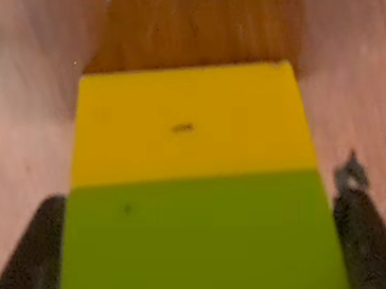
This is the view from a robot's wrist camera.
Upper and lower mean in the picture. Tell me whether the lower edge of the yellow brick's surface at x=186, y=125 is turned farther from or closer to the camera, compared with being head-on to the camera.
closer

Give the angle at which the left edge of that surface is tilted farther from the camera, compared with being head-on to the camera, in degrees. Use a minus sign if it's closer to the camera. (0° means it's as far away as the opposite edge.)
6

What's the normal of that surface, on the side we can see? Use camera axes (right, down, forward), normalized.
x=-0.06, y=-0.73, z=-0.68

